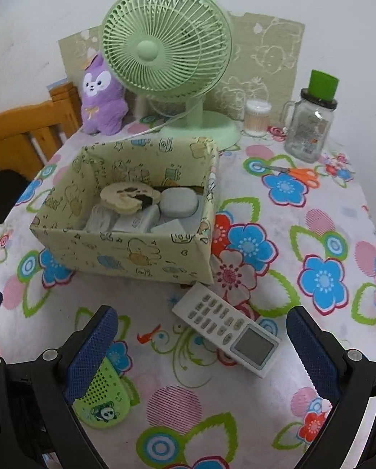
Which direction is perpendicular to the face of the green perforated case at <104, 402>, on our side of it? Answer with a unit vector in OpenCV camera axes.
(-0.07, -0.56, -0.82)
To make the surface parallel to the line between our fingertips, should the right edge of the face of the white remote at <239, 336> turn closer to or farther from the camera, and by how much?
Turn it farther from the camera by 1°.
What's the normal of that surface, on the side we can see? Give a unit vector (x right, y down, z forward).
(-0.06, -0.56, -0.83)
